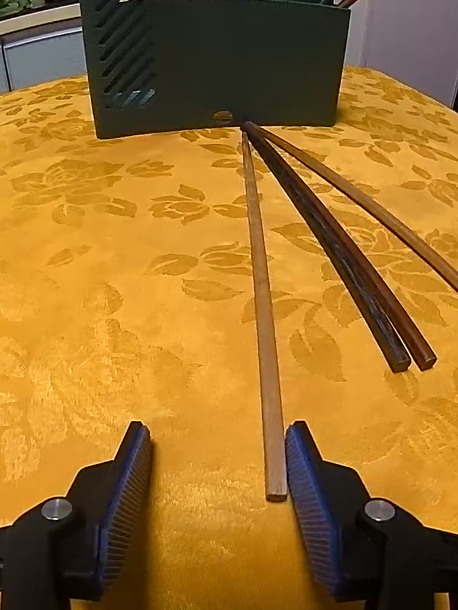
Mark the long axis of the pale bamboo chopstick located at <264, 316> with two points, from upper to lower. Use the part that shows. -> <244, 132> and <277, 501>
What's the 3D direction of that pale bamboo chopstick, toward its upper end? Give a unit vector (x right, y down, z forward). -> x=-0.01, y=-0.71, z=0.70
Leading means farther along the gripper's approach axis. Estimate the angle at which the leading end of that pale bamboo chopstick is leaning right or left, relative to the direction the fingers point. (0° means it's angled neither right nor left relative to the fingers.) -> 2 degrees right.
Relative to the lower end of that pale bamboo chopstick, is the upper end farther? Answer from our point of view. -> Yep.
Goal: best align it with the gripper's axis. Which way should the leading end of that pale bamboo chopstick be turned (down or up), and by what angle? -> Turn it 34 degrees down.
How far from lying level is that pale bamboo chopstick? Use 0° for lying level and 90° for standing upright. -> 0 degrees.
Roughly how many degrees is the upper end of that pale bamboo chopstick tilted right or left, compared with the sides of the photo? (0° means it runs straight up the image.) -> 5 degrees left.
